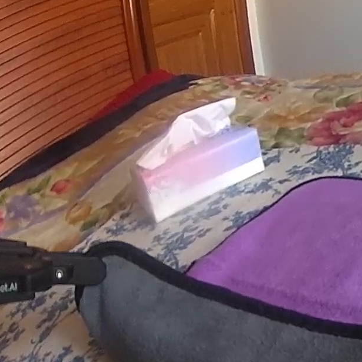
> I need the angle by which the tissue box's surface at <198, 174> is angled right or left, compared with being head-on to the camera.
21 deg right
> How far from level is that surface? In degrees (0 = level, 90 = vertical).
86 deg
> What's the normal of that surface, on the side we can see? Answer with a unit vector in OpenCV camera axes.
[0.32, 0.14, -0.94]
